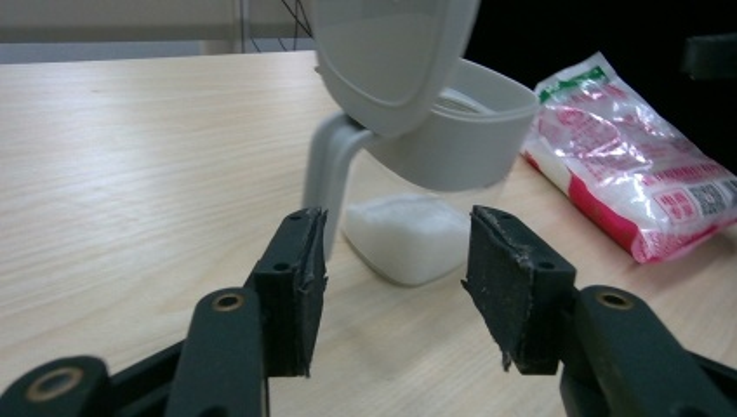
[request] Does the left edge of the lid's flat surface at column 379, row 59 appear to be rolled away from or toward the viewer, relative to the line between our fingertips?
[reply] away
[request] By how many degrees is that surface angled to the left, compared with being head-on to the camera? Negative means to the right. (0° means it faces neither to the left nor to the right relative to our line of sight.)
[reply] 49
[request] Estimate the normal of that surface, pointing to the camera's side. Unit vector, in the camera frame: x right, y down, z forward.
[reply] x=-0.77, y=0.28, z=-0.57
